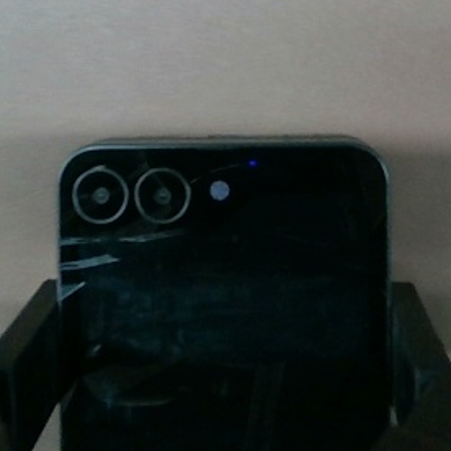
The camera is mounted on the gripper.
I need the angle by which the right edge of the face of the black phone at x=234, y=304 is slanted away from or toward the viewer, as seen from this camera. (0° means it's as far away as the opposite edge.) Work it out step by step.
Normal (right, down, forward): (-0.07, 0.22, -0.97)
Result: Toward by 3 deg.

